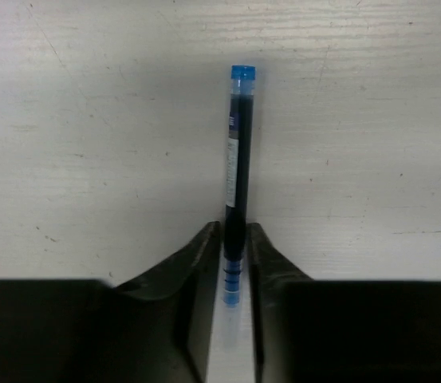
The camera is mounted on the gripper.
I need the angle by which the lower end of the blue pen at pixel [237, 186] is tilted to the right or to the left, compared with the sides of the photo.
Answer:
left by 4°
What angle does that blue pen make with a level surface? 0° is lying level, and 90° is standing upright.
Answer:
0°
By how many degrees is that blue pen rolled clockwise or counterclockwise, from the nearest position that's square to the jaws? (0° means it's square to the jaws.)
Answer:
CW by 5°
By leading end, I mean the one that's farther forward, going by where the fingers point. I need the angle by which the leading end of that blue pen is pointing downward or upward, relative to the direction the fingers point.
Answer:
up by 60°
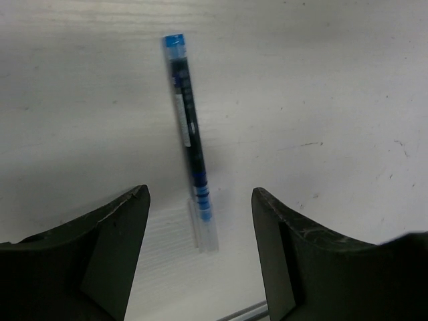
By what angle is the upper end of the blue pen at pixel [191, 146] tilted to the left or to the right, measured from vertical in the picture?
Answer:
left by 9°
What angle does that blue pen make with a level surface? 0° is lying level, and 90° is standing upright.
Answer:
1°
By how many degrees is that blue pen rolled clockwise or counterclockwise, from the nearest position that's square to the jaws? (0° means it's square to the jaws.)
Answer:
CCW by 7°
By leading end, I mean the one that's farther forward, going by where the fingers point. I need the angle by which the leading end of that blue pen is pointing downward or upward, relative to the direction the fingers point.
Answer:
up by 67°
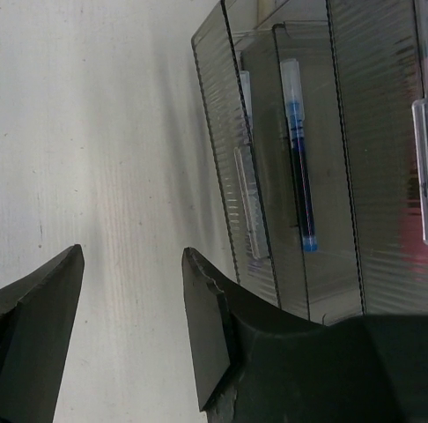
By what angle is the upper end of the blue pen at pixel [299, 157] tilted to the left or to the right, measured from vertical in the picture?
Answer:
left by 7°
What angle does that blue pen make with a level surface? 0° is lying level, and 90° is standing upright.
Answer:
0°
